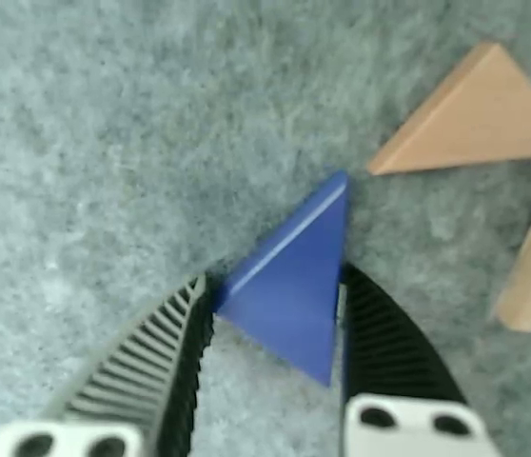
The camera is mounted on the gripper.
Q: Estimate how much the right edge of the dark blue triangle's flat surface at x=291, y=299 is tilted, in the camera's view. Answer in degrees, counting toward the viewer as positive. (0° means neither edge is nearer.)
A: -4
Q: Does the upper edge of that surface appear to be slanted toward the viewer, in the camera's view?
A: Yes
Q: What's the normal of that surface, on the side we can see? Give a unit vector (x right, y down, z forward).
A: (0.00, 0.45, -0.89)
